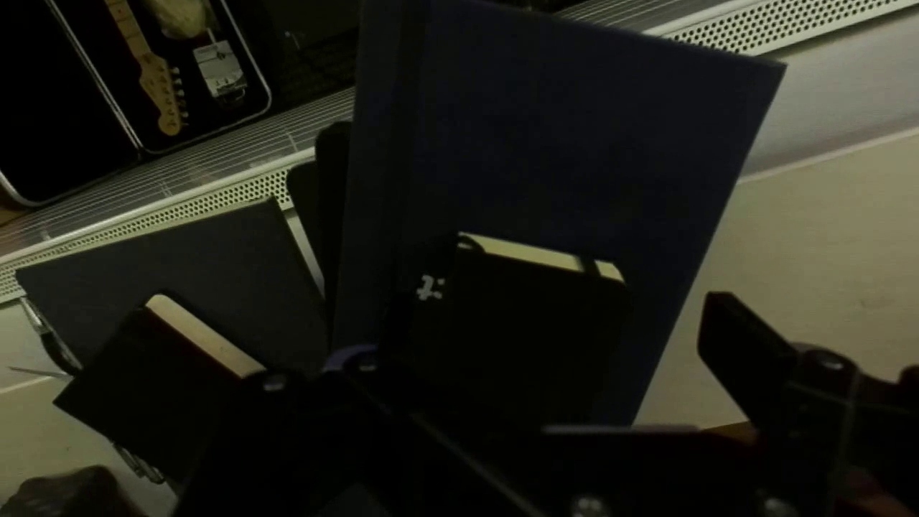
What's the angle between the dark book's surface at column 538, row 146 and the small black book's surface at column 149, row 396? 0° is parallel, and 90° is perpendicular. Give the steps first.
Normal (right, down, forward): [-0.03, 0.43, -0.90]
Other normal: [-0.04, 0.43, -0.90]
Result: 1°

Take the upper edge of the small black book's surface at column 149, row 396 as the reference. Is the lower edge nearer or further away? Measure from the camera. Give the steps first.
Normal (right, down, forward): [-0.04, 0.43, -0.90]
Result: Further away

